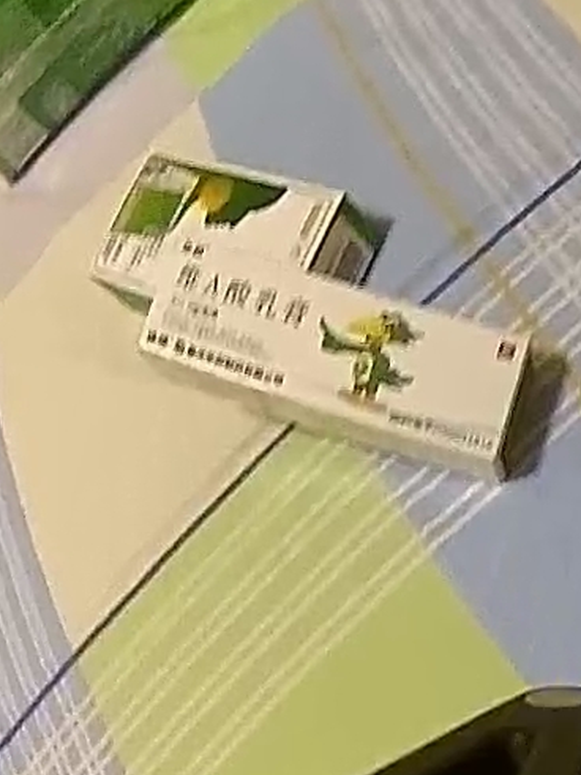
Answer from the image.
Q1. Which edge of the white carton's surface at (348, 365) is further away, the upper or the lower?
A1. Upper

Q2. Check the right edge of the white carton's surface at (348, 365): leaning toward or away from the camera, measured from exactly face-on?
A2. Toward

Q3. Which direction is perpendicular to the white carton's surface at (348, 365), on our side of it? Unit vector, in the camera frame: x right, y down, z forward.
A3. (-0.26, -0.32, -0.91)

